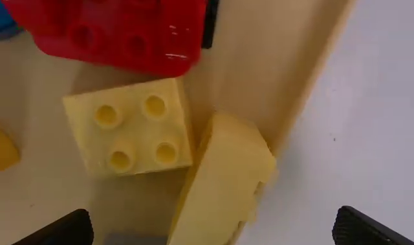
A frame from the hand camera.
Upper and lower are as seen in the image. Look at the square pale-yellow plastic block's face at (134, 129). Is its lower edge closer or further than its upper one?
Further
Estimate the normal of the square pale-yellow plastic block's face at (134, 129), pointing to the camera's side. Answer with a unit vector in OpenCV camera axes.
x=-0.05, y=0.29, z=-0.96
